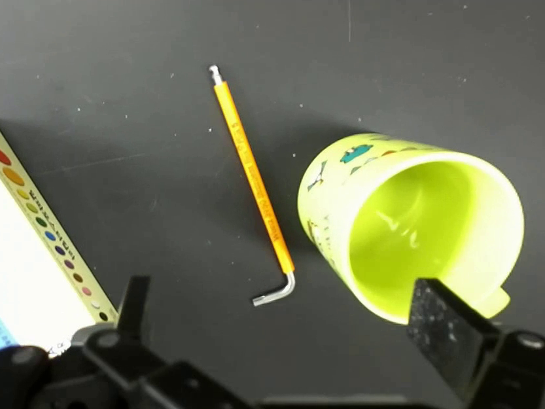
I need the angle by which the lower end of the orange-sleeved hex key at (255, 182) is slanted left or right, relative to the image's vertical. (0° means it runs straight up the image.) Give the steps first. Ends: lower (297, 294); upper (212, 65)
Result: right by 20°
